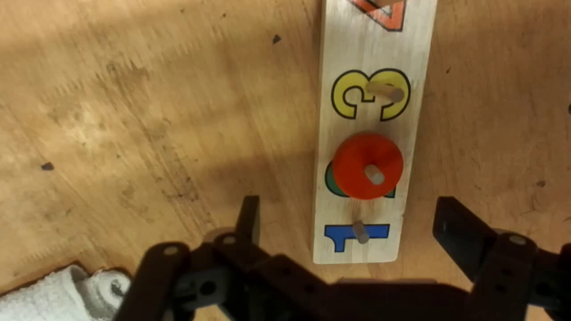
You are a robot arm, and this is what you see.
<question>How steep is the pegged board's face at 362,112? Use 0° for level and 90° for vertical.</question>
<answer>1 degree</answer>
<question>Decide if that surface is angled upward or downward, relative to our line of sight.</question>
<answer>Down</answer>
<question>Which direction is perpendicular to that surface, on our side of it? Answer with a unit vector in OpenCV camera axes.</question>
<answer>[0.05, 0.33, -0.94]</answer>
